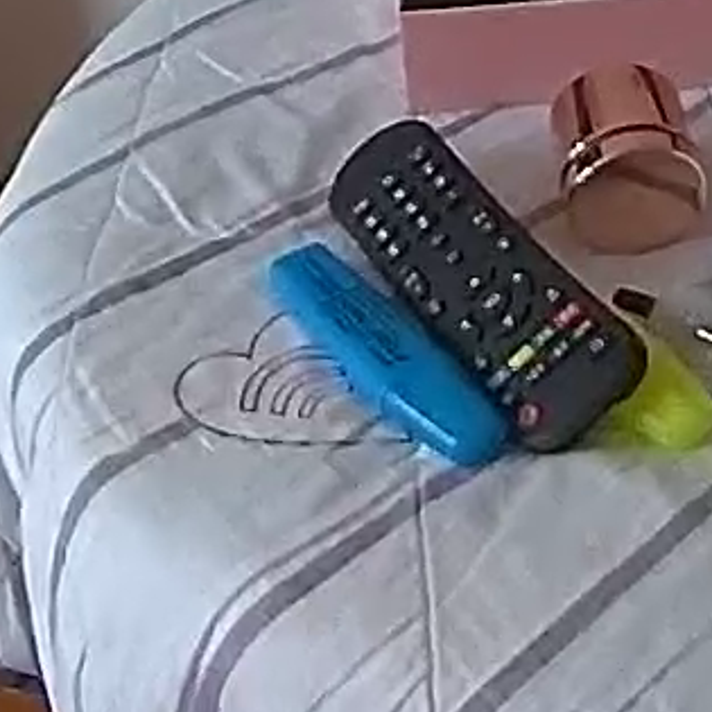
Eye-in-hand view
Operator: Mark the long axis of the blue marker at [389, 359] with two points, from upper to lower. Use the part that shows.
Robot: [286, 251] and [495, 463]
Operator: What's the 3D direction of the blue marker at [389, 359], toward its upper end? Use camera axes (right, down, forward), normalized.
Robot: [-0.49, -0.58, 0.65]
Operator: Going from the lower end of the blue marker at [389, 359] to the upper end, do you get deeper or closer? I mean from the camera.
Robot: deeper
